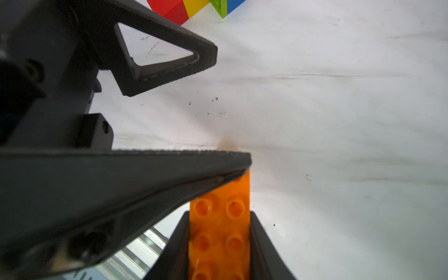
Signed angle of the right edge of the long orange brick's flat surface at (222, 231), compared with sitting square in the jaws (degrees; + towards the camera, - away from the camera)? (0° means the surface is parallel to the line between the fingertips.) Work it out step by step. Normal (right, down, forward): x=0.01, y=-0.18, z=-0.98
Line between the fingertips: x=1.00, y=0.01, z=0.03
Result: 1
